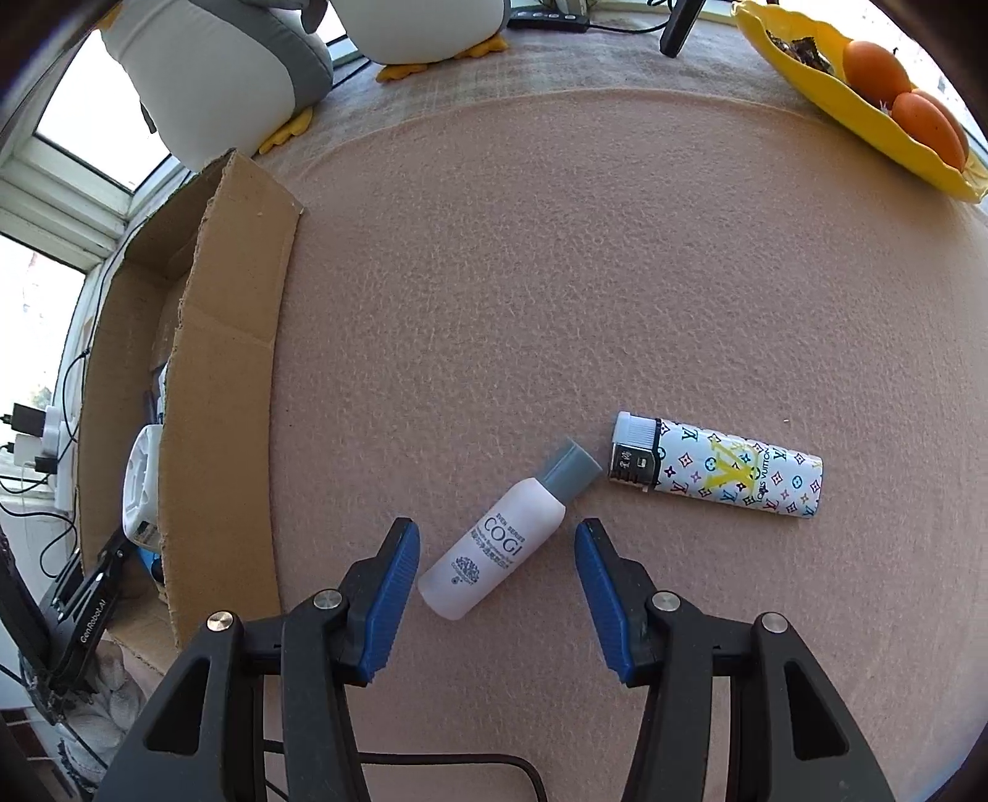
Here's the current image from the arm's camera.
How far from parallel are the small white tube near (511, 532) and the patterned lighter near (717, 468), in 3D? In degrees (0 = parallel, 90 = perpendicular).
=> 62 degrees
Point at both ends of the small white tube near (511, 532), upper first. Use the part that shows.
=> (587, 452) and (432, 609)
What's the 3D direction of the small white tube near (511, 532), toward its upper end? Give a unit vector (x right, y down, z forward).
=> x=0.69, y=-0.72, z=0.09
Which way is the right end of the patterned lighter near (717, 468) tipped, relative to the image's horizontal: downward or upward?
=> downward
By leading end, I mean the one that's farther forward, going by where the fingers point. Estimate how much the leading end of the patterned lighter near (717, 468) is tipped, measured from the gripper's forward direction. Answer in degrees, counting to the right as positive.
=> -71
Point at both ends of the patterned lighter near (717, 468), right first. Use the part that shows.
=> (821, 495) and (611, 442)
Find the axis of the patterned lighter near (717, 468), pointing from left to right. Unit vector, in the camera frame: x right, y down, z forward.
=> x=0.94, y=0.21, z=-0.29
